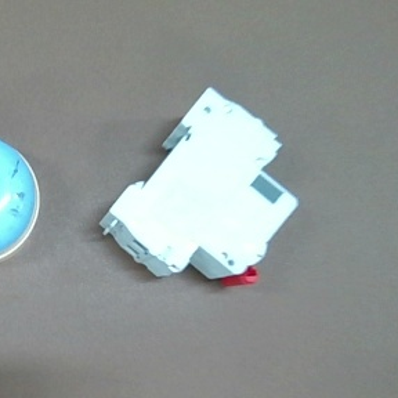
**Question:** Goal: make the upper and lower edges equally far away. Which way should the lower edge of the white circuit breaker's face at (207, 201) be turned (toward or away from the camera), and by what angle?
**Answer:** turn it 12 degrees away from the camera

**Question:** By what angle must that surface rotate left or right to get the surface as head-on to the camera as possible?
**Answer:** turn it 19 degrees left

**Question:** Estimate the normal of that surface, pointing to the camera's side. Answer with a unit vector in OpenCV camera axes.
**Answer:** x=0.30, y=-0.19, z=-0.93

